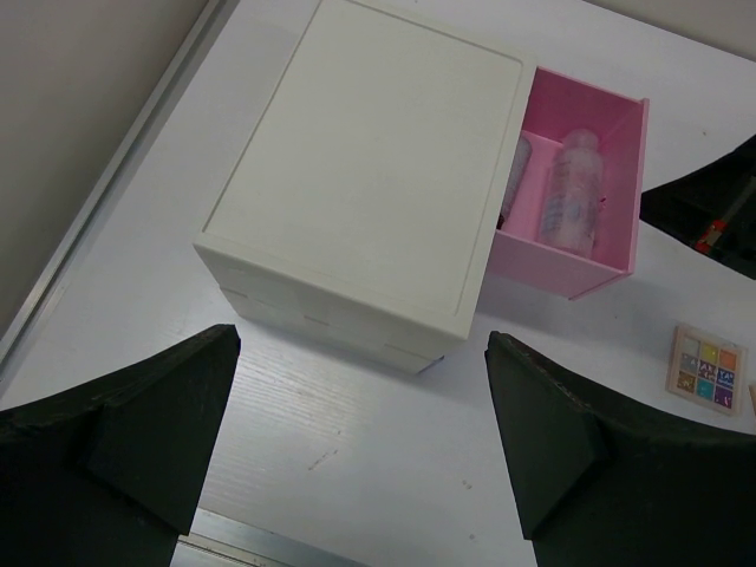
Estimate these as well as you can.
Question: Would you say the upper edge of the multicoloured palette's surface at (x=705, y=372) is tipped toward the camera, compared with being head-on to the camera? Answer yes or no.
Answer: No.

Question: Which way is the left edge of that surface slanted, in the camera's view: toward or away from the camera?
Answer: Toward.

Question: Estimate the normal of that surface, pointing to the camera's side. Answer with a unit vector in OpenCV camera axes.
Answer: x=0.11, y=-0.32, z=-0.94

